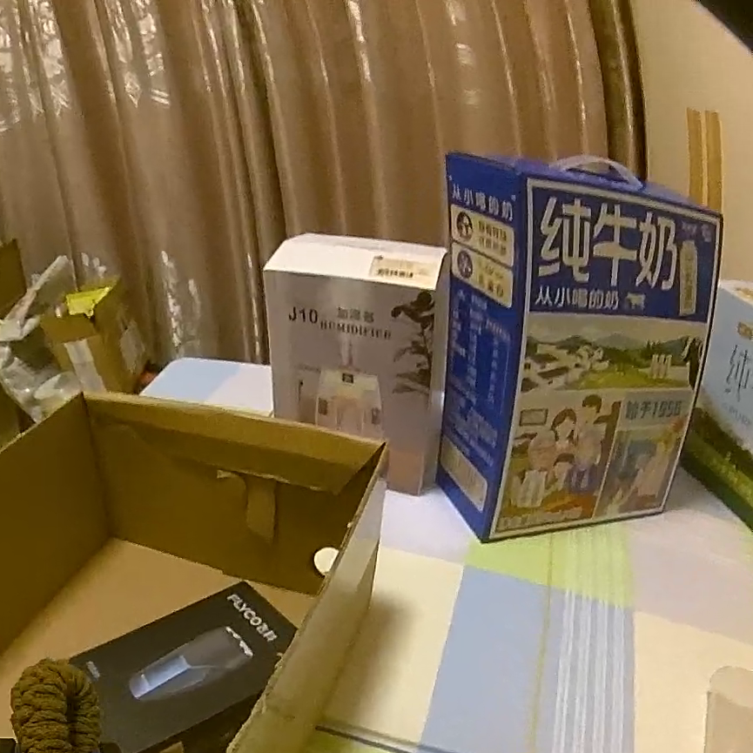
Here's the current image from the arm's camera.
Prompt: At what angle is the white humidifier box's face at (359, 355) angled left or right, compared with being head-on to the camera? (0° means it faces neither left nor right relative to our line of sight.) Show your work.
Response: Normal (right, down, forward): x=-0.20, y=0.39, z=-0.90
Result: 13 degrees left

